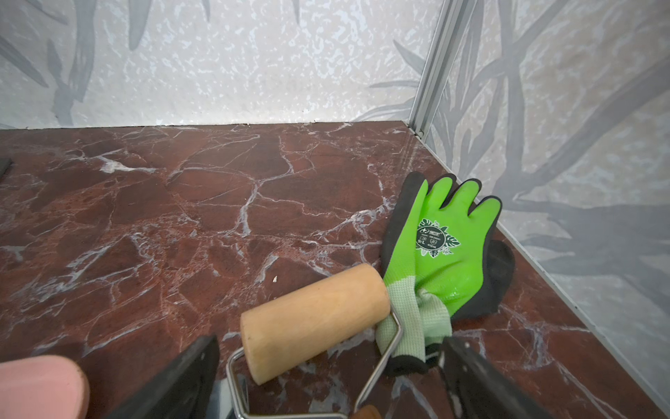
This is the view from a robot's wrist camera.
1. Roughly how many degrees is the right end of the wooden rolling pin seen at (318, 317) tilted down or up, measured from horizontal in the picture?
28° up
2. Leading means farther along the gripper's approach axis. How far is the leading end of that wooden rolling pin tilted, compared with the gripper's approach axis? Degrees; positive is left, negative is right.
-63
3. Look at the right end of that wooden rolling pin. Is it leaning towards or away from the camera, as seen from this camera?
Away from the camera
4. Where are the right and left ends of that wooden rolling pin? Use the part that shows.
(383, 283) and (244, 355)
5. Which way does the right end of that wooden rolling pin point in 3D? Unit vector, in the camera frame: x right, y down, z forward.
x=0.88, y=-0.29, z=0.37
